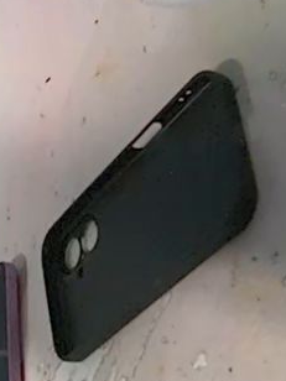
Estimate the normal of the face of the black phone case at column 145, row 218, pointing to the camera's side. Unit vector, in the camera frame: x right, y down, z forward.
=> x=-0.84, y=-0.22, z=-0.50
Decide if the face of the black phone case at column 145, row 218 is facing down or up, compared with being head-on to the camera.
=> up
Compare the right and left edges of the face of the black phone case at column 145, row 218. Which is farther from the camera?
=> the left edge
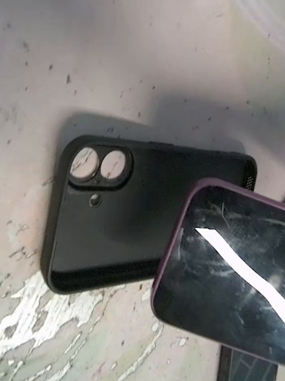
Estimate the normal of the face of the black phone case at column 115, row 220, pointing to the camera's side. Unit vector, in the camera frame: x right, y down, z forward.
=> x=0.57, y=0.30, z=-0.77
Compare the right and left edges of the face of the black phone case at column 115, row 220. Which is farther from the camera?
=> the right edge
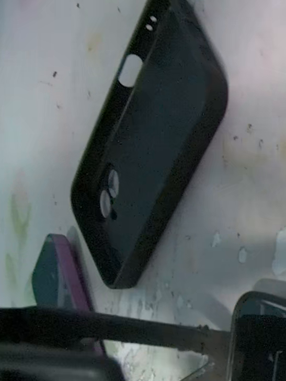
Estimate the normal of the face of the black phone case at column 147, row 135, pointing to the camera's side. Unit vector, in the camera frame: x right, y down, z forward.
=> x=-0.93, y=-0.10, z=-0.35
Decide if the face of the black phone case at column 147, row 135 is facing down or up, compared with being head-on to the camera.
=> up
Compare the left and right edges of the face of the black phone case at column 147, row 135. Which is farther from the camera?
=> the left edge
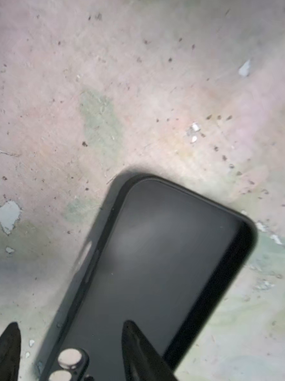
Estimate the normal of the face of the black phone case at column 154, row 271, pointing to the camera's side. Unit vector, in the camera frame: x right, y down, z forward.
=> x=0.30, y=0.20, z=-0.93
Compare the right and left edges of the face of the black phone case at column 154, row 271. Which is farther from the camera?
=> the right edge
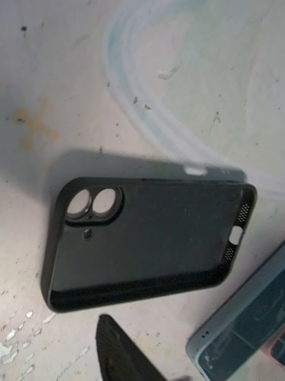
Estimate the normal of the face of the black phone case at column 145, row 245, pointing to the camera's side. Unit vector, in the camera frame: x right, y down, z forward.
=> x=0.69, y=0.28, z=-0.67
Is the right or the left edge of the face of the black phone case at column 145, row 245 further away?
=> the right edge
